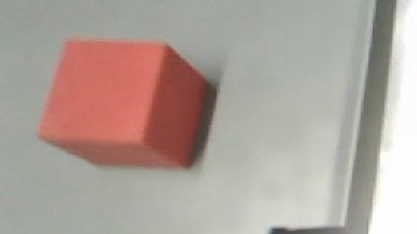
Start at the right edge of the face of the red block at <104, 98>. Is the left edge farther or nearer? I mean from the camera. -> Farther.
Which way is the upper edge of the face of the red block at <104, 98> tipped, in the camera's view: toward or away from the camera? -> Away.
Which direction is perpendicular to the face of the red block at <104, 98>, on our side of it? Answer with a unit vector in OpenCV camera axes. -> x=-0.37, y=-0.33, z=-0.87
